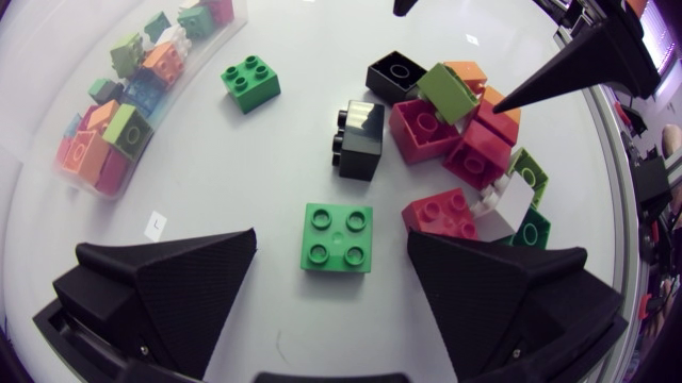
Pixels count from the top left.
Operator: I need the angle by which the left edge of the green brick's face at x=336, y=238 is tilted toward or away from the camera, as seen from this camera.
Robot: 4° toward
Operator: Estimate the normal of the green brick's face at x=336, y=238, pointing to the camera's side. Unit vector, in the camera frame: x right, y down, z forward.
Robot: [0.08, -0.32, -0.94]
